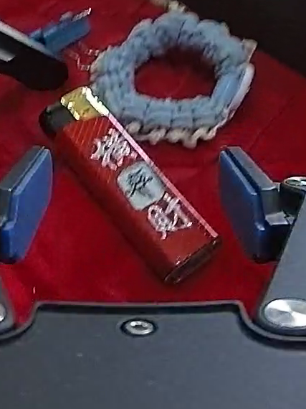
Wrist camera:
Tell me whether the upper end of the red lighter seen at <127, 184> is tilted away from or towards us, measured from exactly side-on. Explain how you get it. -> Ends: upper <59, 99>; lower <198, 268>
Axis, lower to upper (right, down, forward): (-0.60, -0.73, 0.34)
Result: Away
